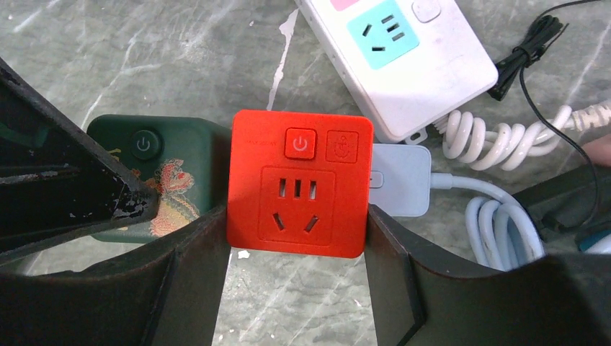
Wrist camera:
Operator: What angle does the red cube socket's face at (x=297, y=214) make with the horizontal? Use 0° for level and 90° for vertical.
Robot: 4 degrees
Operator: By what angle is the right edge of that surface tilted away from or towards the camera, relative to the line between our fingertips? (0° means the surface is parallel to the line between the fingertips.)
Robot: towards by 3 degrees
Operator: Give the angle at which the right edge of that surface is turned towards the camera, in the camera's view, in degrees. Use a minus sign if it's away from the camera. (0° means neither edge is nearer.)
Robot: 5
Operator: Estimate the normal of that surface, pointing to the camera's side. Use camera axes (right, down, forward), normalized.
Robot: (-0.07, 0.05, -1.00)
